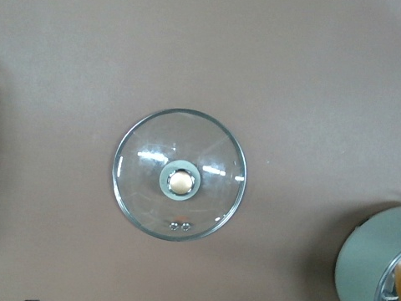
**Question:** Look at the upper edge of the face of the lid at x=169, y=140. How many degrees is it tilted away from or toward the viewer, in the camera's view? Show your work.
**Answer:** Normal (right, down, forward): (0.12, 0.04, -0.99)
Result: 1° toward the viewer

